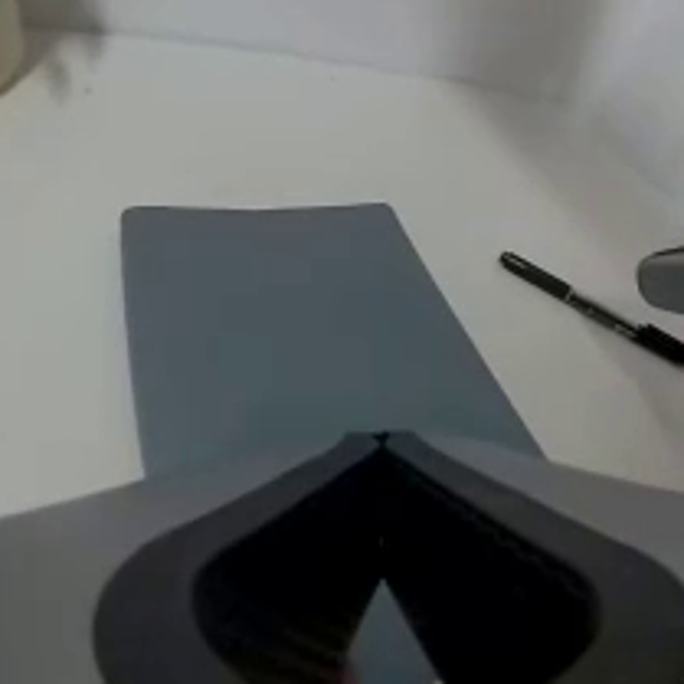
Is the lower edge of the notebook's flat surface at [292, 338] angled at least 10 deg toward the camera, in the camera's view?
Yes.
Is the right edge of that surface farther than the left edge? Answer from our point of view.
Yes.
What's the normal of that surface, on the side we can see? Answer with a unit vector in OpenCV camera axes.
[0.29, -0.55, -0.78]
